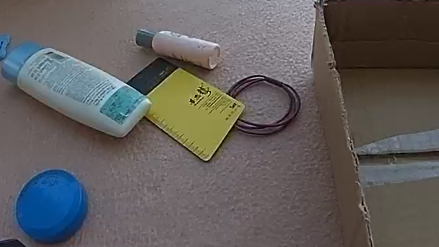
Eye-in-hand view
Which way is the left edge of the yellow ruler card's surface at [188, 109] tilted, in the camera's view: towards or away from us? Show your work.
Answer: Normal (right, down, forward): x=-0.14, y=-0.57, z=-0.81
Result: away from us
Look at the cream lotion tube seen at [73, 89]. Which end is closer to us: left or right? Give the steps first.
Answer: Ends: left [5, 53]; right [141, 124]
Axis, right to left (right, down, forward): x=-0.86, y=-0.41, z=0.31
Result: the right end
